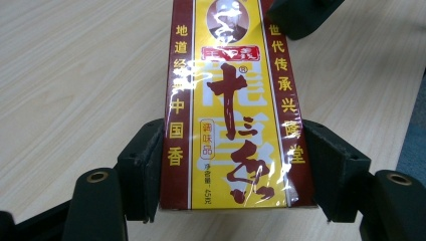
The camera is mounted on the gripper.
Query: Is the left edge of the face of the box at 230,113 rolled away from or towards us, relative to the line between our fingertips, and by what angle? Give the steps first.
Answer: Normal (right, down, forward): [0.02, -0.39, -0.92]
Line between the fingertips: [1.00, 0.00, 0.00]
Result: 1° towards
